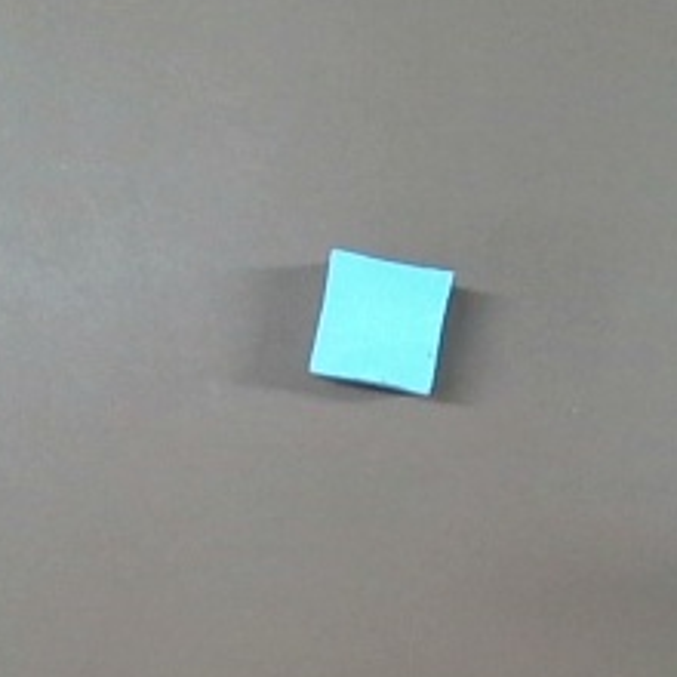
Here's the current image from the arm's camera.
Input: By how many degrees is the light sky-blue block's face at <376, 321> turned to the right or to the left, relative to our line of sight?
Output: Right by 3°
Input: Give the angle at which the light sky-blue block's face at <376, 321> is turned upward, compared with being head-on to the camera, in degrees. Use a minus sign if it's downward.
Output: 1
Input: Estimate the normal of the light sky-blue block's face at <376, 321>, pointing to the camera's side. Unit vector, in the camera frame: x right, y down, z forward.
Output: (0.01, -0.01, -1.00)
